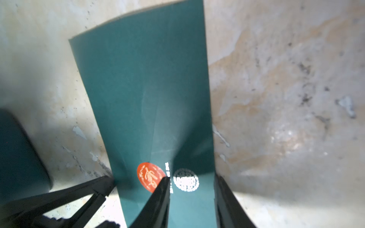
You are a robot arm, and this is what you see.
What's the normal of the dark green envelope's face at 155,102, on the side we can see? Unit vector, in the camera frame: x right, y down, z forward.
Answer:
x=-0.35, y=0.30, z=-0.89
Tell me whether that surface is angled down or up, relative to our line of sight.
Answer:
down
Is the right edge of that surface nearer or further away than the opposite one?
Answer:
nearer
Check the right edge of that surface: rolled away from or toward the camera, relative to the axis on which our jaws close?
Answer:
toward
